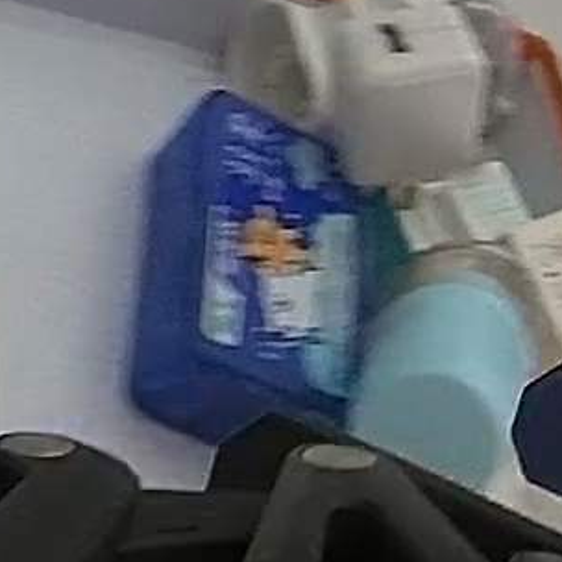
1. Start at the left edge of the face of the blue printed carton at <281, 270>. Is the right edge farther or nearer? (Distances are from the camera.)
Farther
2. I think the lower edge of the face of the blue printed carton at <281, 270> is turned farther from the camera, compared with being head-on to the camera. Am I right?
No
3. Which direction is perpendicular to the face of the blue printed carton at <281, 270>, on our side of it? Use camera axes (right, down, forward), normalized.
[0.60, -0.48, -0.65]
